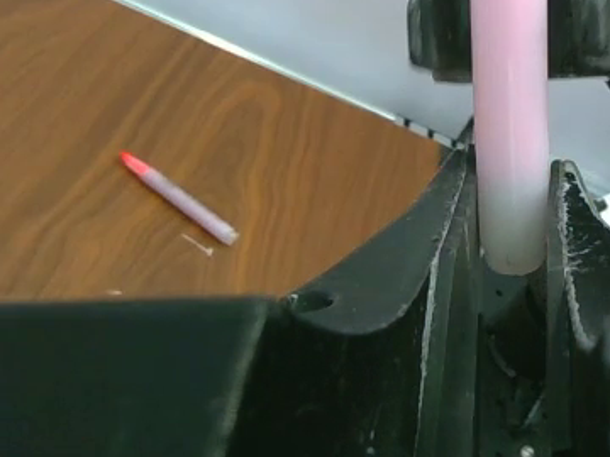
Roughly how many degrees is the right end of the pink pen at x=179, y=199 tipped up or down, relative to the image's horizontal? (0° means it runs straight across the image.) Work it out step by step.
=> Ends: right x=235, y=241; left x=120, y=154
Result: Down by 37 deg.
